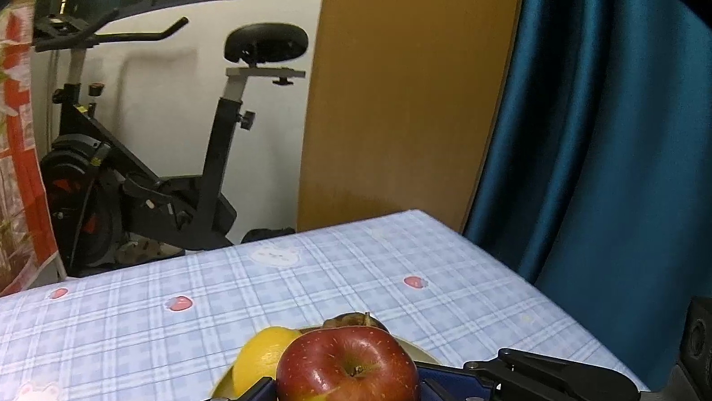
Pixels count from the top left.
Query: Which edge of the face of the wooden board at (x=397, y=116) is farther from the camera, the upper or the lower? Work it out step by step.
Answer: Normal (right, down, forward): x=0.05, y=0.38, z=-0.92
Result: Lower.
